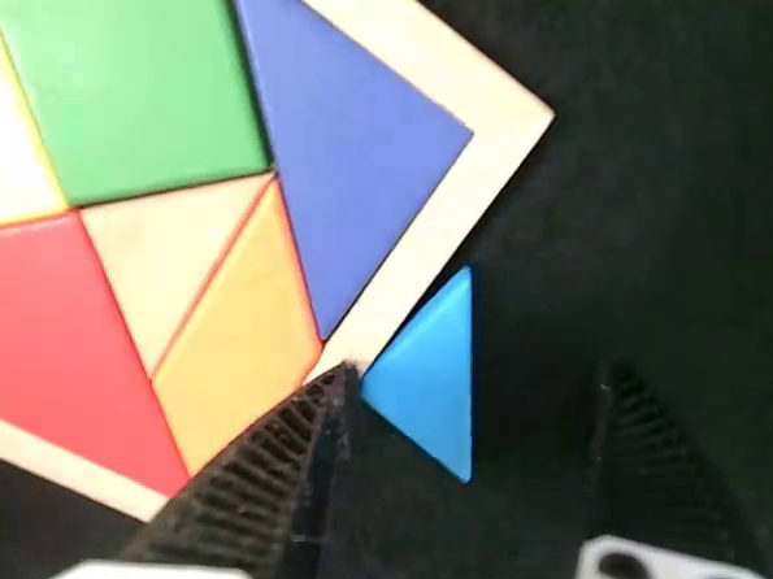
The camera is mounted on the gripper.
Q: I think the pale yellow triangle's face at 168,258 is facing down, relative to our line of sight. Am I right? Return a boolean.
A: True
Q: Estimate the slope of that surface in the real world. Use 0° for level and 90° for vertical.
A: 1 deg.
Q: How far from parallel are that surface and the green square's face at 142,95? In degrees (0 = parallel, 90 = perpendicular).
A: 1 deg.
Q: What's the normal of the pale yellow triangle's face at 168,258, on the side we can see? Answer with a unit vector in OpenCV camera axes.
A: x=-0.04, y=0.32, z=-0.95
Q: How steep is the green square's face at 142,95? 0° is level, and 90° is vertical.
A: 0 deg.
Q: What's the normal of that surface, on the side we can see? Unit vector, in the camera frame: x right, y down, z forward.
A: x=-0.03, y=0.34, z=-0.94
